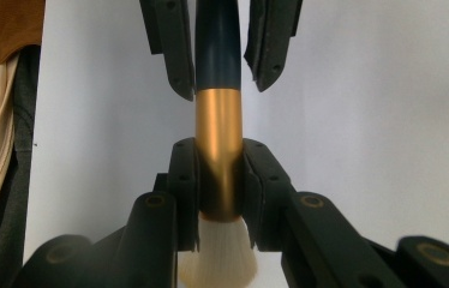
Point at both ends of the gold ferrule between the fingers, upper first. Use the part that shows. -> x=217, y=88 and x=222, y=221
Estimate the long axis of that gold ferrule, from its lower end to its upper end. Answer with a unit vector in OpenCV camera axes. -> x=-0.04, y=-1.00, z=0.06
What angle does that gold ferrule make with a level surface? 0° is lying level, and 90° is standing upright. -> 1 deg.
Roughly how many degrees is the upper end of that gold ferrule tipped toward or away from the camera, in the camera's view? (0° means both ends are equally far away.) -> 1 deg away from the camera.
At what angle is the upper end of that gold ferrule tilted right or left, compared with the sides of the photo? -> 2 deg left.
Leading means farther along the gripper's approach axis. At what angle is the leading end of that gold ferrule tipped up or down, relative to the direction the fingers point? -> 69 deg up.
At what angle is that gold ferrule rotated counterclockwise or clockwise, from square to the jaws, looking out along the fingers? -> 2 deg counterclockwise.
